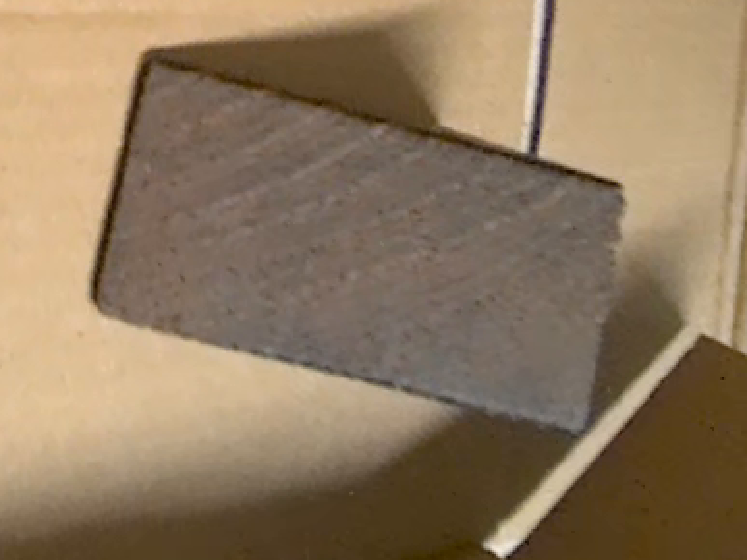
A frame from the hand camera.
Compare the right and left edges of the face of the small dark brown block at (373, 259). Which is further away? The right edge
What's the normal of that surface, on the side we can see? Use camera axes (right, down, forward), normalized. [0.55, 0.14, -0.83]
